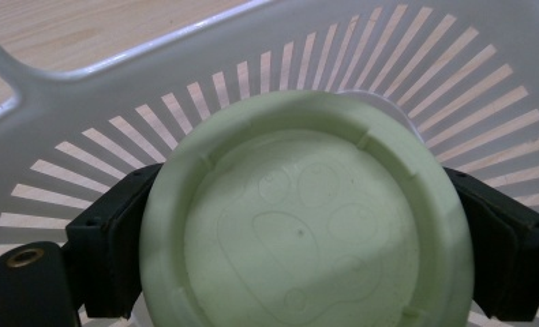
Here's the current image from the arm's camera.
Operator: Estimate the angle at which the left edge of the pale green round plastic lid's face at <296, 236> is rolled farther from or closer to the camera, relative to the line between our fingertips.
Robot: farther from the camera by 1 degree
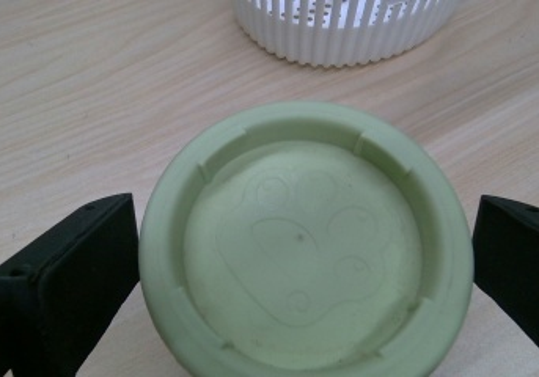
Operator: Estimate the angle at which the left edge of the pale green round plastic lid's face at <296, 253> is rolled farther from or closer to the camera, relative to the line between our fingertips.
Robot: farther from the camera by 2 degrees
